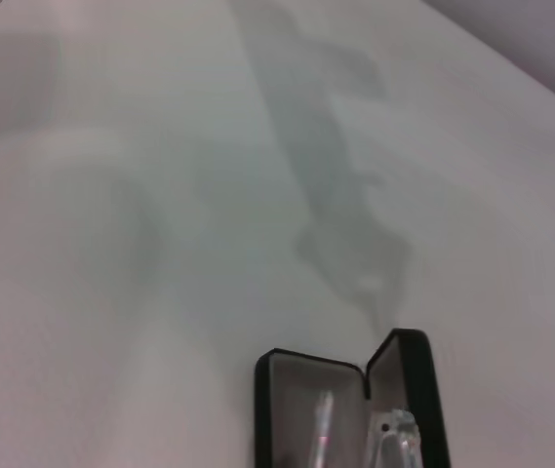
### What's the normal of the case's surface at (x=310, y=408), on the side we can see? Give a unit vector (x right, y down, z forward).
[0.46, -0.43, -0.77]

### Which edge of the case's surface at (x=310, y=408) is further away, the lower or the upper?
The upper edge

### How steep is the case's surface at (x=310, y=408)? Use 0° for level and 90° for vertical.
4°

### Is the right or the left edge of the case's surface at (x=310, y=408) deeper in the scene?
The right edge

